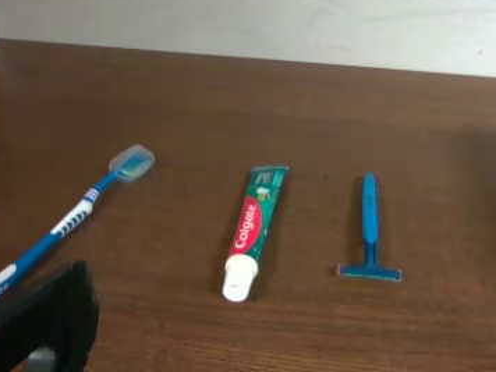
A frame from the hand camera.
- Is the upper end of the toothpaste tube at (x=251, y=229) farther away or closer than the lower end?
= farther away
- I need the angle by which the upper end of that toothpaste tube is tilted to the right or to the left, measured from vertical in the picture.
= 15 deg right
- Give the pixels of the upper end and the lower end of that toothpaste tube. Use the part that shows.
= (x=270, y=162) and (x=232, y=301)
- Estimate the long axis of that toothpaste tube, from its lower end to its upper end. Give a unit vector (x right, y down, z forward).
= (0.18, -0.58, 0.79)
